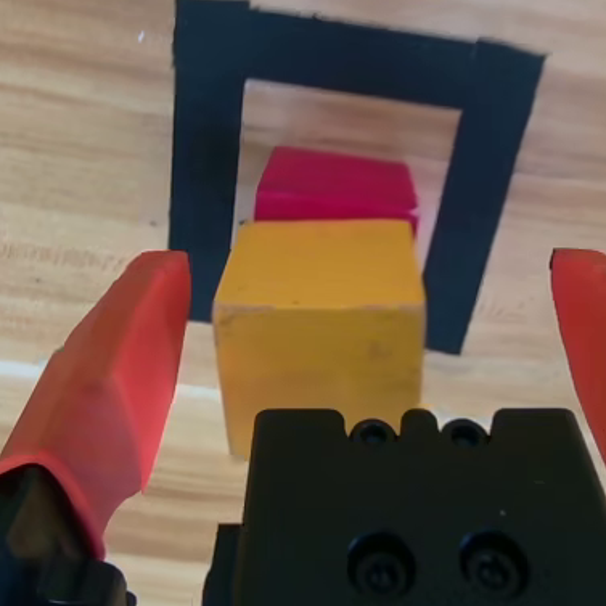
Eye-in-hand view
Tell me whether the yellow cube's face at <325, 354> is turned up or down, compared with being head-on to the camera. Down.
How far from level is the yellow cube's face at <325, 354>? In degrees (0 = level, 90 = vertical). 2 degrees.
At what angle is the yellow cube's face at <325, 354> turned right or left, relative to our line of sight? 5 degrees left.
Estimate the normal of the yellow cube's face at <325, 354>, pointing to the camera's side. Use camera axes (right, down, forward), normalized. (-0.11, 0.50, -0.86)
